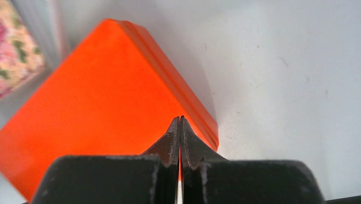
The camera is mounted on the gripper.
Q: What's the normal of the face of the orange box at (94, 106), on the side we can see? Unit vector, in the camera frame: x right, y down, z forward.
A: x=-0.15, y=0.30, z=-0.94
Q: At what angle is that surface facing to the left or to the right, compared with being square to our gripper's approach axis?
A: 10 degrees to the left
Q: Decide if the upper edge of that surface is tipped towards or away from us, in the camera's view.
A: towards us
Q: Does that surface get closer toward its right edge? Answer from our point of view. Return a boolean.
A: true
